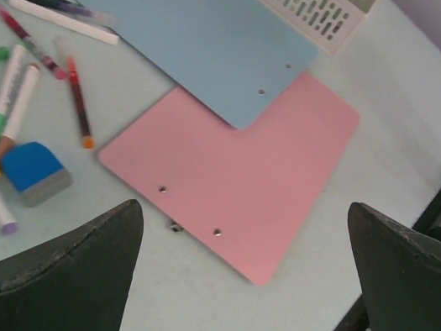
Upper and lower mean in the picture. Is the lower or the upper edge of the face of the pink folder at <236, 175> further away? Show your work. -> Normal (right, down, forward): [0.29, -0.44, -0.85]
Result: The upper edge.
